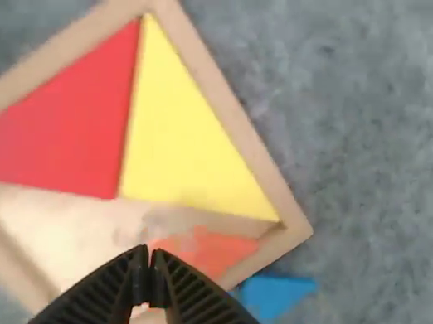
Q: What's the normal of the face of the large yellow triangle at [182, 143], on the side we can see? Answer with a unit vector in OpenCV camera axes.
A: x=0.26, y=0.19, z=-0.95
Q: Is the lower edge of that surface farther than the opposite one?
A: yep
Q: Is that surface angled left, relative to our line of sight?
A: nope
